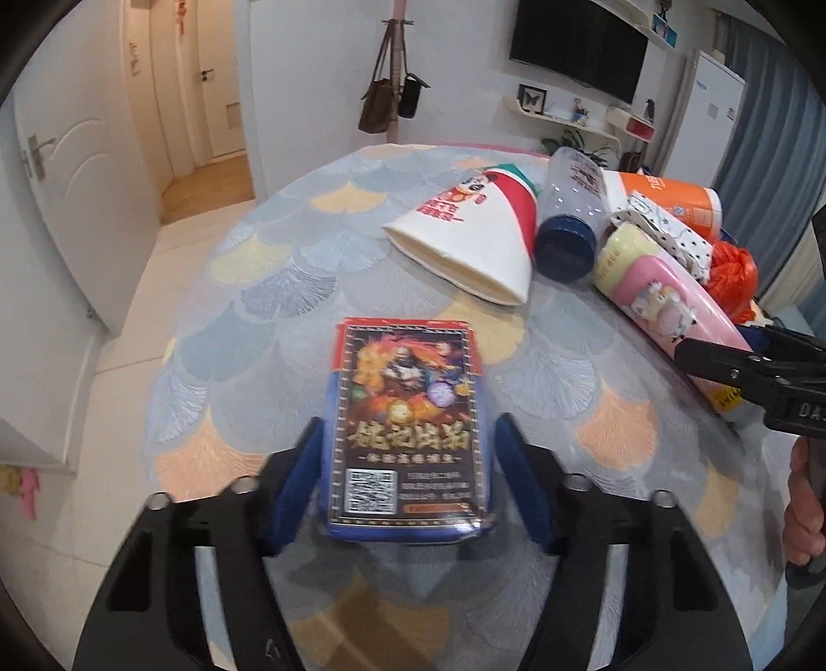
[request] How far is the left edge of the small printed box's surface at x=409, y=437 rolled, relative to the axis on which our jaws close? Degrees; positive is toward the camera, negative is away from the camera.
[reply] 3
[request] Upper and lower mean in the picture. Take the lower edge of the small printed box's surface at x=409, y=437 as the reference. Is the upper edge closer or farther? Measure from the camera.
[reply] farther
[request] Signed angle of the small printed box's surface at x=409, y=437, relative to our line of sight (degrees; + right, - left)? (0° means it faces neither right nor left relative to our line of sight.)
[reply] 3
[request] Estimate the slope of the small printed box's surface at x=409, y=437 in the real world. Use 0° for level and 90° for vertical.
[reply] 1 degree
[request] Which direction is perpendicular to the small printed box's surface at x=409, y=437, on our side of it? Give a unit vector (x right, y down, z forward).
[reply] x=0.07, y=-0.60, z=-0.80
